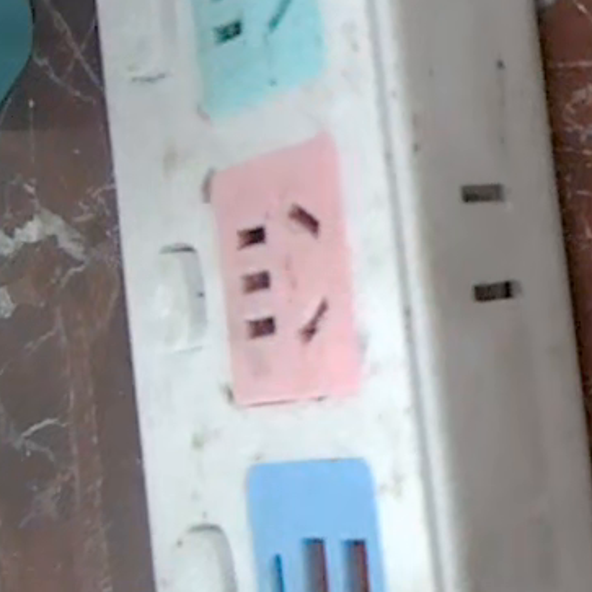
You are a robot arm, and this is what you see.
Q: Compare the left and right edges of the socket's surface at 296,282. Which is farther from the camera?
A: Left.
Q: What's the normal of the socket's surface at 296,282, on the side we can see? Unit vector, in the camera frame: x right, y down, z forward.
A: (-0.86, 0.08, -0.51)
